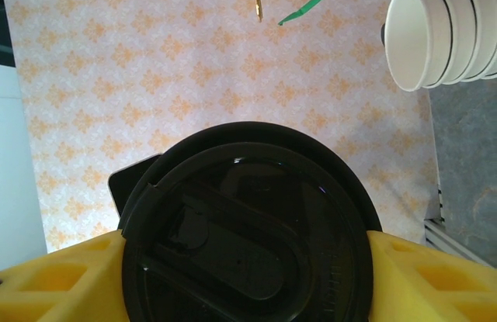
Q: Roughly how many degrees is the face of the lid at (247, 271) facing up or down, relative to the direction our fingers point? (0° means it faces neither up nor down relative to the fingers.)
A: 39° up
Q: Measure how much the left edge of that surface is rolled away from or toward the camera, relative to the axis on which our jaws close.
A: 1° away from the camera
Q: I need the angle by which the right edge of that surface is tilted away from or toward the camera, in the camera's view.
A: 2° toward the camera
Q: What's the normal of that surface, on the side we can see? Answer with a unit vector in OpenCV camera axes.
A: x=-0.03, y=-0.13, z=-0.99
